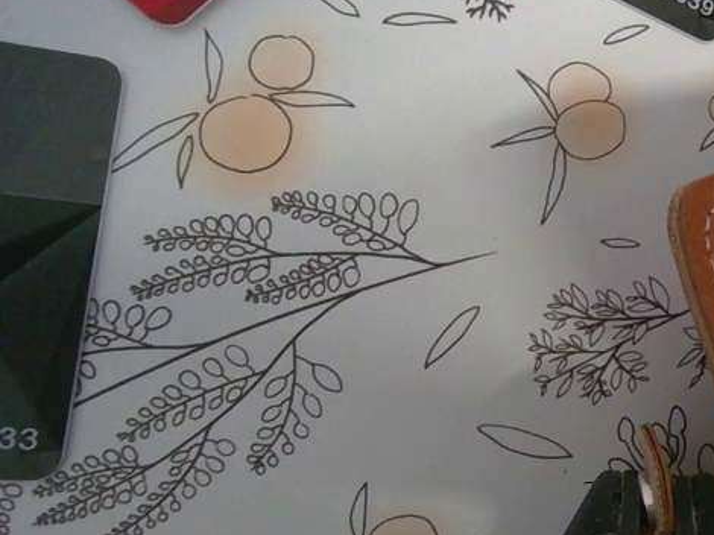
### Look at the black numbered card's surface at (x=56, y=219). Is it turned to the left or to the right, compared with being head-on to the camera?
To the left

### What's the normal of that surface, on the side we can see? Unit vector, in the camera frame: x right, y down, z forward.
x=-0.18, y=-0.05, z=-0.98

